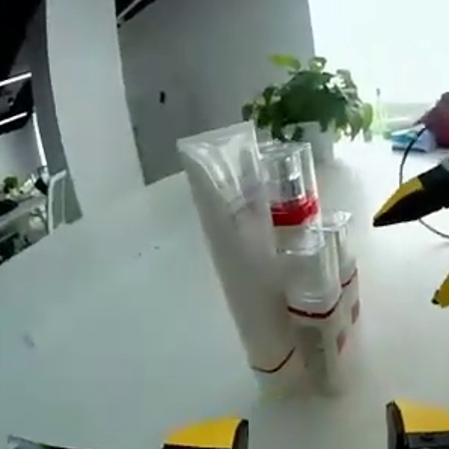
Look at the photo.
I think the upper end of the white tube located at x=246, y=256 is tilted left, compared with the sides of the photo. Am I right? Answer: Yep
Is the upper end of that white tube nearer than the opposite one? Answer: Yep
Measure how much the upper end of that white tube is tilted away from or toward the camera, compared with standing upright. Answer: Away by 3 degrees
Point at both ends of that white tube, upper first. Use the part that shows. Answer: x=216, y=129 and x=282, y=382
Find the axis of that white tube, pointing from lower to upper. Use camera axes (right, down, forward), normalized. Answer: (-0.25, -0.93, -0.28)
